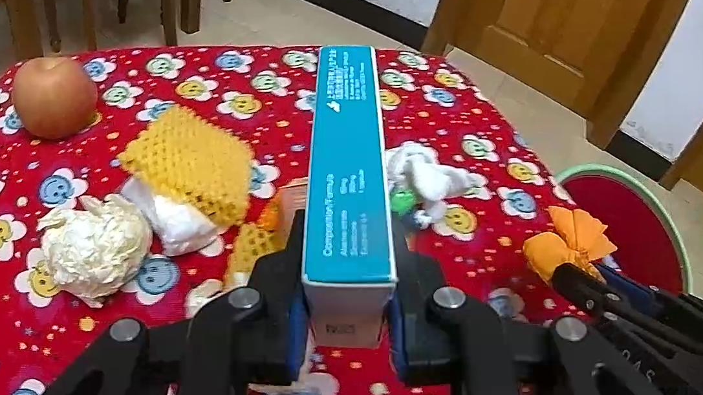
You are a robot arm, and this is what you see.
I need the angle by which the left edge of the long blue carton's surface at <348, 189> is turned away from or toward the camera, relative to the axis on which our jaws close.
away from the camera by 3°

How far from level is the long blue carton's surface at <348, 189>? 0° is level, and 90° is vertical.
16°

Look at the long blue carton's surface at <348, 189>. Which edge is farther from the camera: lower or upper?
the upper edge

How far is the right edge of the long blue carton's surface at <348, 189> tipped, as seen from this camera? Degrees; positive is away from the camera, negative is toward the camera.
-3

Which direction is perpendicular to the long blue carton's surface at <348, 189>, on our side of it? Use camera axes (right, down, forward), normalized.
x=-0.04, y=-0.59, z=-0.81

